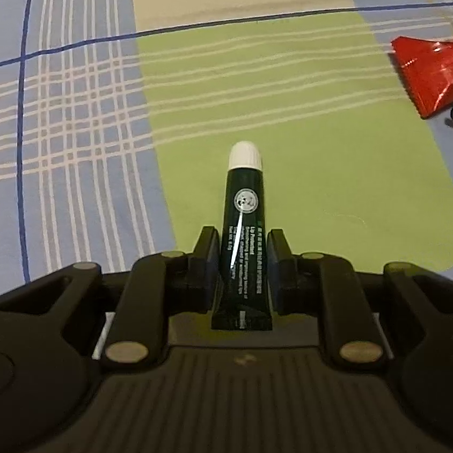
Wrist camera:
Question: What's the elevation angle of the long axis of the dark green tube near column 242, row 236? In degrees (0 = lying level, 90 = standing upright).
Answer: 20°.

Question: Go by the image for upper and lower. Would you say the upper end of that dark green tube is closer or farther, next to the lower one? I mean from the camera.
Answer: Farther.

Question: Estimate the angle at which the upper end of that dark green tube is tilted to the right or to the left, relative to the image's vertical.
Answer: 2° to the right.

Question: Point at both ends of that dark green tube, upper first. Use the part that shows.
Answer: column 246, row 140 and column 239, row 330

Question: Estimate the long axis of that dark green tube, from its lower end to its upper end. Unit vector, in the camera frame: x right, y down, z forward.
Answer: (0.05, -0.82, 0.57)

